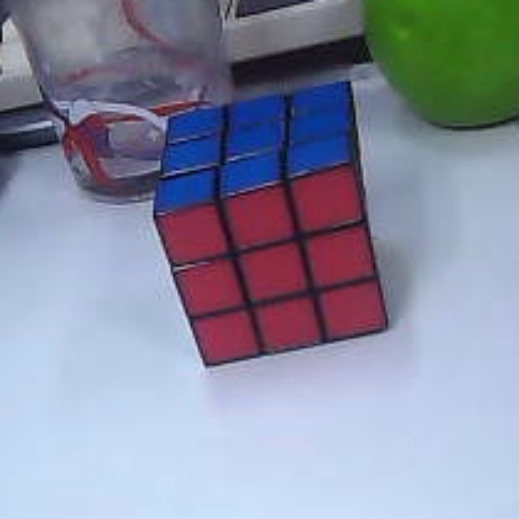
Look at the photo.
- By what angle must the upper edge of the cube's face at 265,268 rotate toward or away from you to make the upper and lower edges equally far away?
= Turn it away from me by 31°
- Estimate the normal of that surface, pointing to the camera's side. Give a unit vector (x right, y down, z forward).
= (0.05, 0.51, -0.86)
